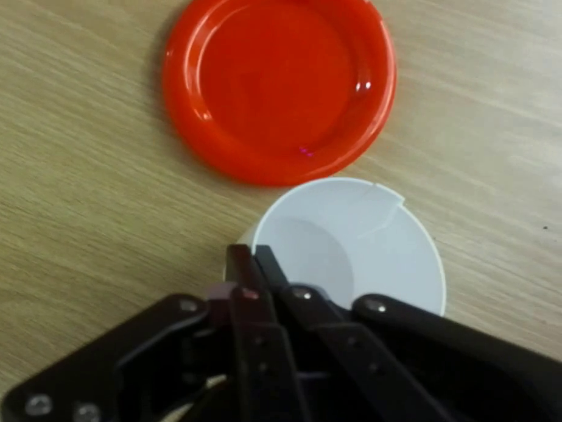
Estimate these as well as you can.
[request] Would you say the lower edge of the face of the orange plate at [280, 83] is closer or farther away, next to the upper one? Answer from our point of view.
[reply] Closer.
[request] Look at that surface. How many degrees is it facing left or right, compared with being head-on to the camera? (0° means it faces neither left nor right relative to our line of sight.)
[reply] Right by 11°.
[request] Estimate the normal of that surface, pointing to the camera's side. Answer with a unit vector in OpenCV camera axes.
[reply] (0.19, -0.12, -0.97)
